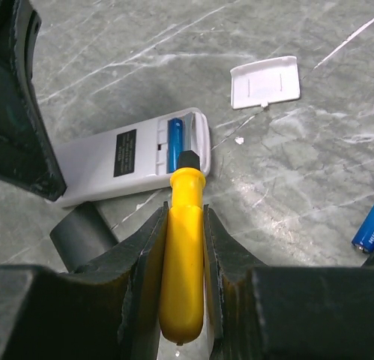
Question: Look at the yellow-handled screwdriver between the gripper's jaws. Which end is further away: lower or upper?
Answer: the upper end

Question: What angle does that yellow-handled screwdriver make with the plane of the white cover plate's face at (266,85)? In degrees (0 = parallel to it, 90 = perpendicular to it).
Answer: 8°

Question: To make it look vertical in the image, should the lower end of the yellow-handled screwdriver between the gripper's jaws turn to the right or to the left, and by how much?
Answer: turn it to the right by 2°

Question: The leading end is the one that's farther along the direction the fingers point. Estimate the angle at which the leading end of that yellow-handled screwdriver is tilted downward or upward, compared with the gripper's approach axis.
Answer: upward by 4°

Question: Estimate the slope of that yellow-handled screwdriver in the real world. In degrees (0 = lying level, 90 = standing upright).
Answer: 9°

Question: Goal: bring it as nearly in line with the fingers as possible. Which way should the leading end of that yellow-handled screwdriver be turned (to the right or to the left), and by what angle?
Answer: 0°

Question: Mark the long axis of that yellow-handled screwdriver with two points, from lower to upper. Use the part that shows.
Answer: (181,343) and (187,166)

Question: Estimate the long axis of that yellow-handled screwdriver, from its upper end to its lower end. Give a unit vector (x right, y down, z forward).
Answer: x=-0.03, y=0.81, z=-0.58

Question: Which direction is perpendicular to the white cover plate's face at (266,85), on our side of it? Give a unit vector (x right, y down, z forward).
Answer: x=-0.37, y=-0.42, z=-0.83

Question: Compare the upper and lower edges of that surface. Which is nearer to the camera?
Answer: the lower edge

